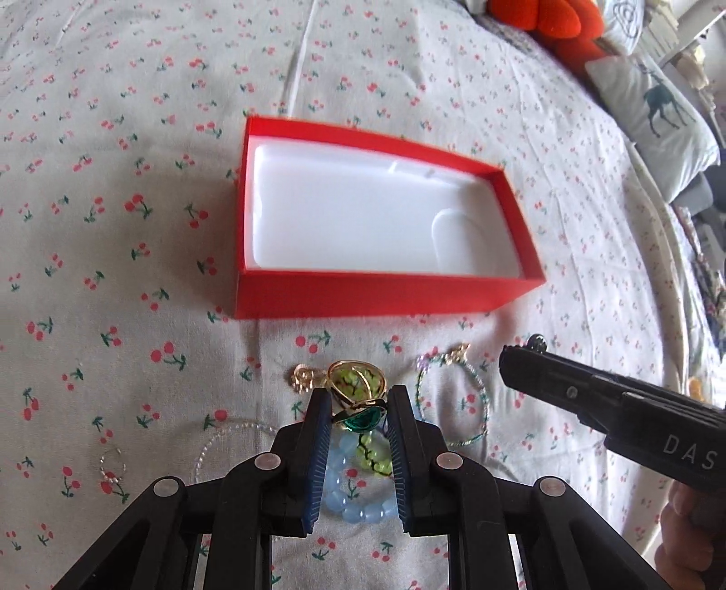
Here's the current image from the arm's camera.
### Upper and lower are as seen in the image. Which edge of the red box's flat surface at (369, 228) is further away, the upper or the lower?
Upper

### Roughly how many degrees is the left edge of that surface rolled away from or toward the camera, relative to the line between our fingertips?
23° toward

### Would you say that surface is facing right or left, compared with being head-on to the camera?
Right

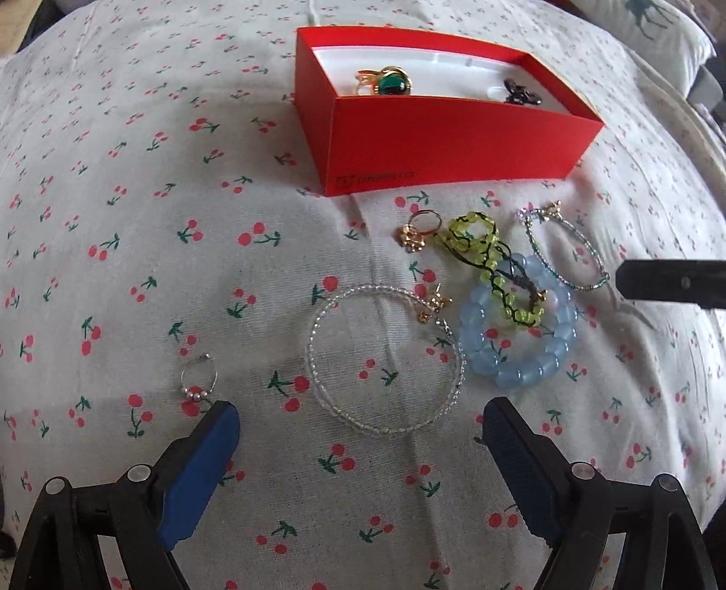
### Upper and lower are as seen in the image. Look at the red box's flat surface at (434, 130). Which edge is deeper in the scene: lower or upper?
Lower

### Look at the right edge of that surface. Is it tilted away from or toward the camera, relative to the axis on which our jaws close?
Away

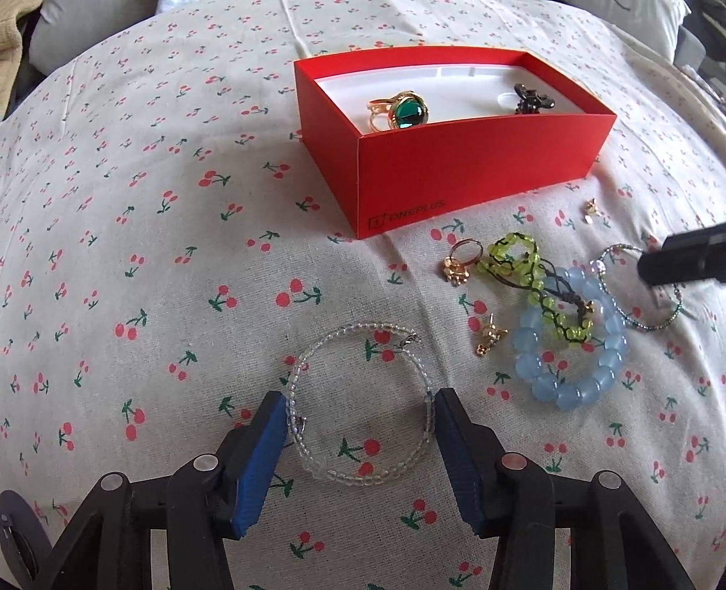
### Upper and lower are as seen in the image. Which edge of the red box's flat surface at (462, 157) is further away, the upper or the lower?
Lower

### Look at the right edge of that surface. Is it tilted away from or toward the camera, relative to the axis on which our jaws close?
Away

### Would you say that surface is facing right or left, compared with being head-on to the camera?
Right

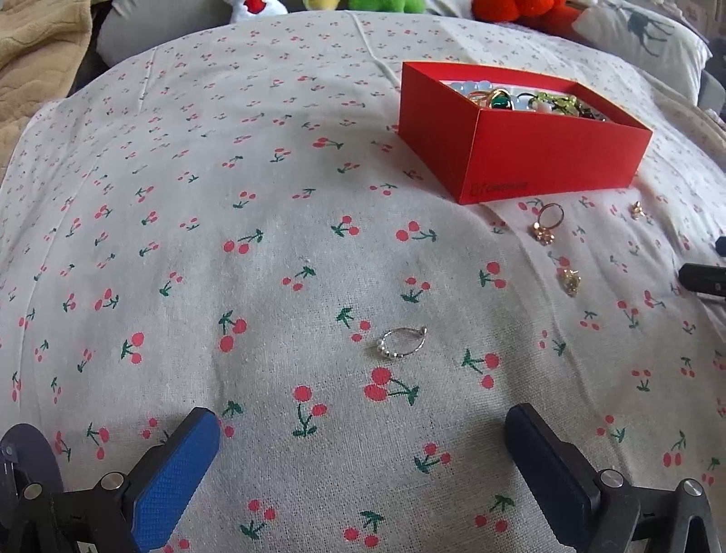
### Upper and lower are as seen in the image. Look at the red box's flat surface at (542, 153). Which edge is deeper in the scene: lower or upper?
Lower

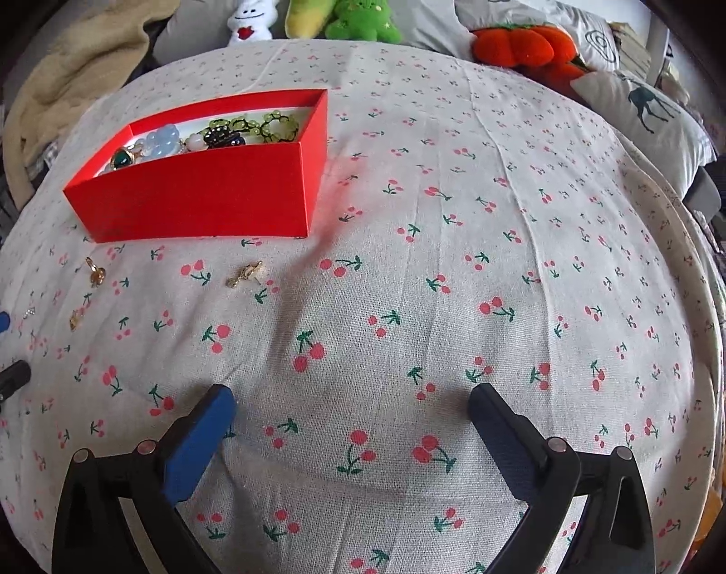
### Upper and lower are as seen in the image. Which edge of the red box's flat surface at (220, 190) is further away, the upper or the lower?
Lower

